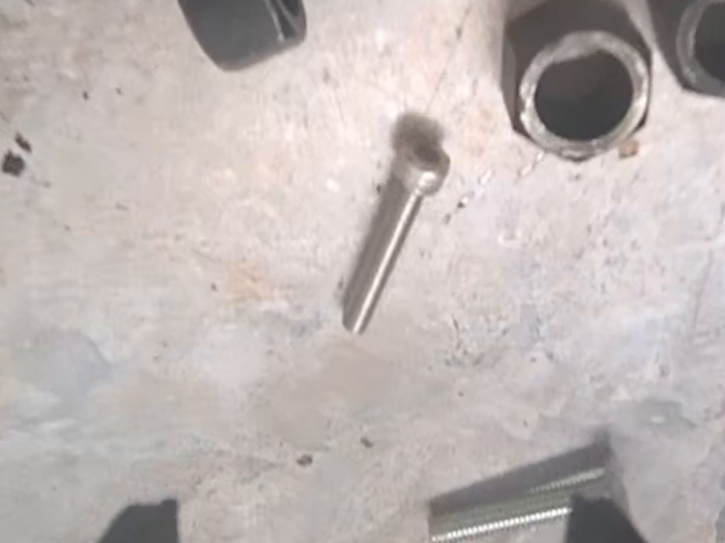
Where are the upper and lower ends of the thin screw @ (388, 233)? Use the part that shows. (428, 141) and (346, 330)
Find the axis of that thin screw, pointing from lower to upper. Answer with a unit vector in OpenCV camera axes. (0.33, -0.70, -0.63)
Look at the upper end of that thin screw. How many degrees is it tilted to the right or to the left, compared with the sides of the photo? Right by 23°
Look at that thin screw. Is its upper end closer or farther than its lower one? Closer
